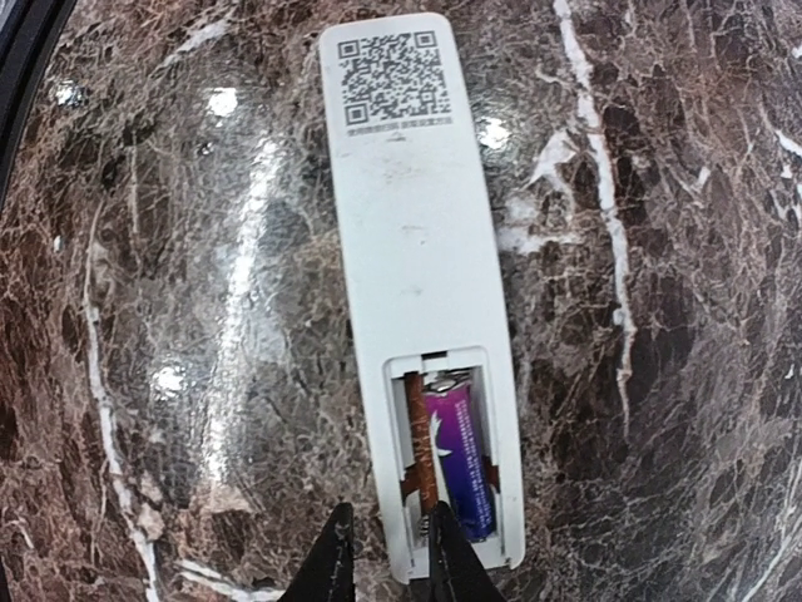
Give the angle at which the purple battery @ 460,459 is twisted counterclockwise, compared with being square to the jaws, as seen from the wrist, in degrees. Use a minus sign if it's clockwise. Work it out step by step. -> Ends: upper 438,379; lower 481,539
Axis, lower to upper (right, down, forward): (-0.27, -0.96, 0.03)
Fingers: (-0.02, -0.43, 0.90)
Result: 17
